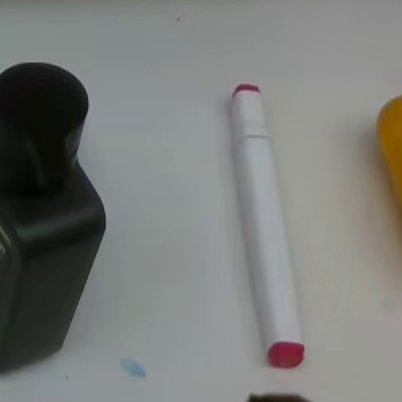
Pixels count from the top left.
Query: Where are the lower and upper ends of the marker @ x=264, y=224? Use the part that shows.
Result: x=286, y=367 and x=242, y=84
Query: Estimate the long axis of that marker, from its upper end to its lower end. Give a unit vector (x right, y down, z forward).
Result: x=0.08, y=0.80, z=-0.60
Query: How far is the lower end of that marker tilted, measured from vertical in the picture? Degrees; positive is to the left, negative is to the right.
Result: -9
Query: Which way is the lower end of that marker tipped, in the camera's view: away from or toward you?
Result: Toward
